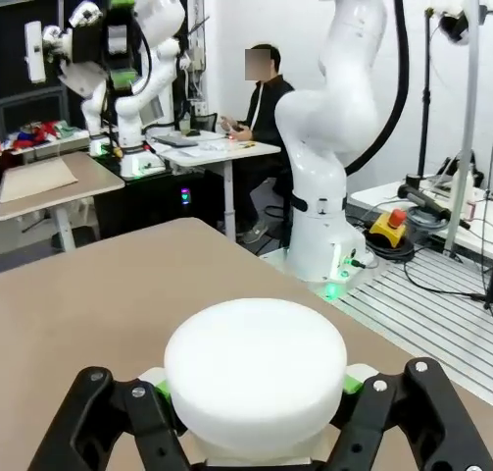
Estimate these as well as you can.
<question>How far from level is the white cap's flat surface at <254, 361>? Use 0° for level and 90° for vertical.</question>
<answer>3 degrees.</answer>
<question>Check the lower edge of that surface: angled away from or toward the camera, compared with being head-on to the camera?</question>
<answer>Toward the camera.</answer>
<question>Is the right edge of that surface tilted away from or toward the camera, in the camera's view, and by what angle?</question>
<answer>6 degrees toward the camera.</answer>
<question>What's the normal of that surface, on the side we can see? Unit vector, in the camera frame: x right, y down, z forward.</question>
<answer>x=-0.08, y=-0.90, z=-0.44</answer>
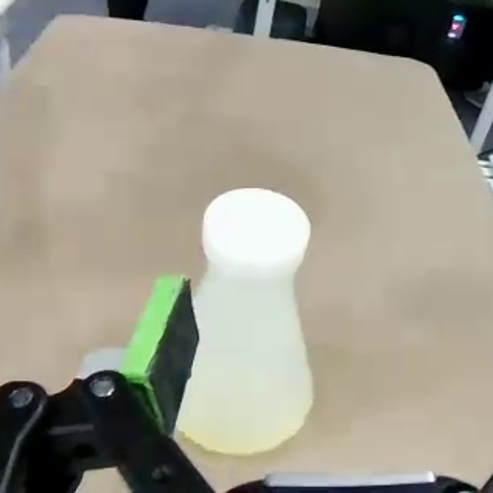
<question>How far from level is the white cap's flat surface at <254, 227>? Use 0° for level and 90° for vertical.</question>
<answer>1 degree.</answer>
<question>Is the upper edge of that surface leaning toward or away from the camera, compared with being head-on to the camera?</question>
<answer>Away from the camera.</answer>
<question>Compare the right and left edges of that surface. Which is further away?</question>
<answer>The right edge.</answer>
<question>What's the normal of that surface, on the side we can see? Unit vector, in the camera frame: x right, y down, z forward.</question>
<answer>x=0.11, y=-0.68, z=-0.72</answer>
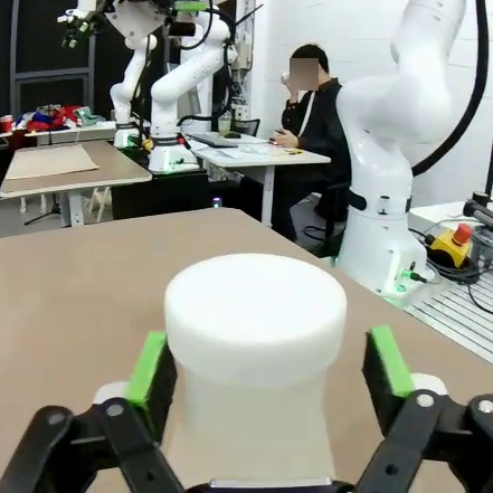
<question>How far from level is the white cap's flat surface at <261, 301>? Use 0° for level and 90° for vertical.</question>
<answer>2 degrees.</answer>
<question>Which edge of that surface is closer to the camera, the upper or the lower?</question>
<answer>The lower edge.</answer>
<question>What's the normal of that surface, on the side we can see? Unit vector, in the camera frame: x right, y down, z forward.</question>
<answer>x=0.04, y=-0.91, z=-0.40</answer>
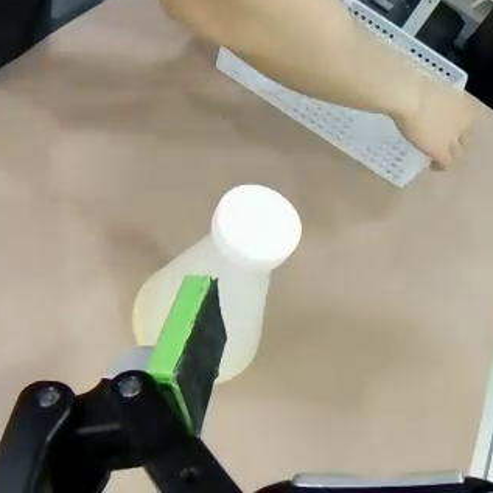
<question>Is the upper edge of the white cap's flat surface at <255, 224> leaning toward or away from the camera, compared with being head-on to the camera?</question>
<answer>Away from the camera.</answer>
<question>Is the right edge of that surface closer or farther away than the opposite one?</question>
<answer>Farther away.</answer>
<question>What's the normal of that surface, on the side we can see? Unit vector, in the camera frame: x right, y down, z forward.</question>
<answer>x=0.31, y=-0.49, z=-0.82</answer>
